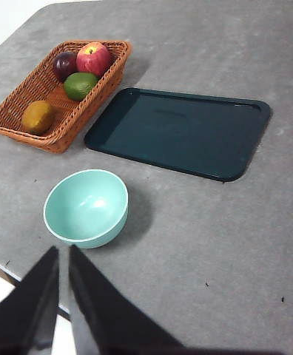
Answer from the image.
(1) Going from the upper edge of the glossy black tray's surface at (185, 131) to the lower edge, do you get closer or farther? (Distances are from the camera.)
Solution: closer
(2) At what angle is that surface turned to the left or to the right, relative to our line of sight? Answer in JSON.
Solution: {"direction": "left", "degrees": 9}
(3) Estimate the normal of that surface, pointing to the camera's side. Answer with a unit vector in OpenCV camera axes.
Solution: (-0.17, -0.62, -0.77)
